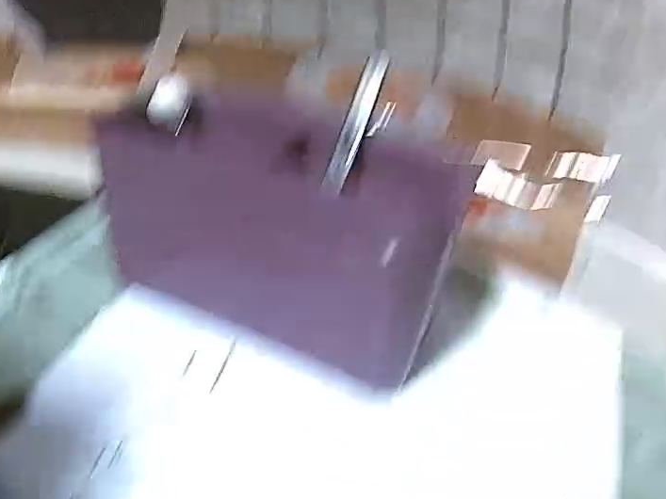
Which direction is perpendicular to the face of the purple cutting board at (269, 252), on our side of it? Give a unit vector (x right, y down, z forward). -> [-0.37, 0.43, -0.82]
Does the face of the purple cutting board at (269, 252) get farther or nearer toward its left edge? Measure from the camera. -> Farther.
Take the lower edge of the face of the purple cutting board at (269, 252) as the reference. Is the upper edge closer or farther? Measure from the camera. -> Closer.
